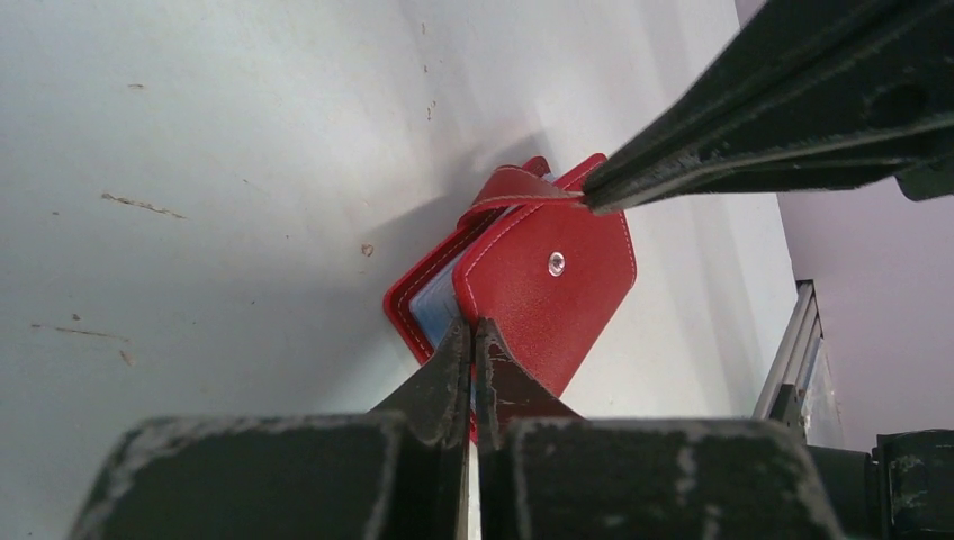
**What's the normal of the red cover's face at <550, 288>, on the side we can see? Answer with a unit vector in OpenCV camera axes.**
x=0.70, y=0.01, z=-0.71

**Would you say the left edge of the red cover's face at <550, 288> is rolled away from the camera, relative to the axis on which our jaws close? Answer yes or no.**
No

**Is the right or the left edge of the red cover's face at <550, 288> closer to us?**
Left

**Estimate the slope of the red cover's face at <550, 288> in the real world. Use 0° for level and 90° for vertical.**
7 deg

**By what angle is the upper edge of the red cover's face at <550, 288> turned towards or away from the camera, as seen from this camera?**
3 deg towards

